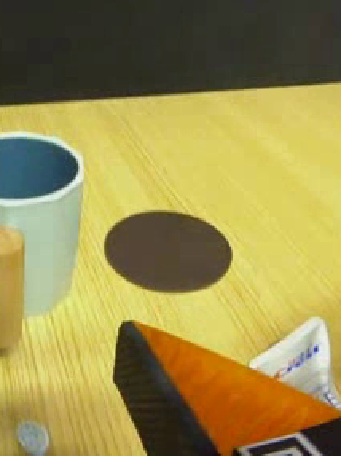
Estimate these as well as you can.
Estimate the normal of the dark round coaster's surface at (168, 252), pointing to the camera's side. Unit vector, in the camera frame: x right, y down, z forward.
[0.17, -0.71, -0.68]

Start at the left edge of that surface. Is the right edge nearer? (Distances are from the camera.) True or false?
false

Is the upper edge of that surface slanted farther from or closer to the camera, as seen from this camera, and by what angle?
farther from the camera by 43 degrees

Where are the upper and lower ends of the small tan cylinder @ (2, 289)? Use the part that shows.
(3, 227) and (0, 351)

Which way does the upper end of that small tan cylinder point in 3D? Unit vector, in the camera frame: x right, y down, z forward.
[0.16, -0.82, -0.55]

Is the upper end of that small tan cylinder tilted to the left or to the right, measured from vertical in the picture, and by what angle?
to the right by 1 degree

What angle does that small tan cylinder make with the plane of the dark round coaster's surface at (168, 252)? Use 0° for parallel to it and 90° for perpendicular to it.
80 degrees

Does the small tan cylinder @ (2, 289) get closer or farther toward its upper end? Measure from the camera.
closer

